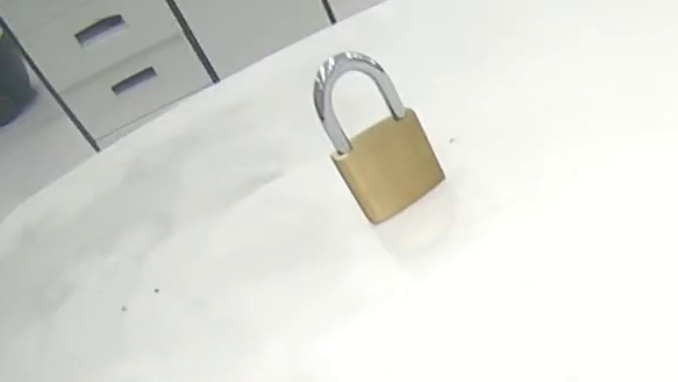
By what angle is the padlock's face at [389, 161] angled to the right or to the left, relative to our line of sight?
24 degrees right
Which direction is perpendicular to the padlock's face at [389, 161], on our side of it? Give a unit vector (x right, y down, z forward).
x=0.34, y=0.10, z=-0.93
